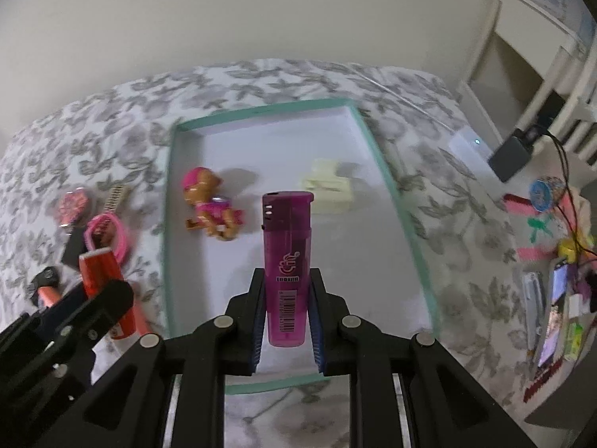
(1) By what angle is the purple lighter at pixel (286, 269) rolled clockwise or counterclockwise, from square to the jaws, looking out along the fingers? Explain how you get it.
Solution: Ends: upper (286, 190); lower (286, 347)
Axis, lower to upper (right, down, forward): [0.01, -0.96, -0.28]
Fingers: [-0.06, -0.31, 0.95]
Result: 0 deg
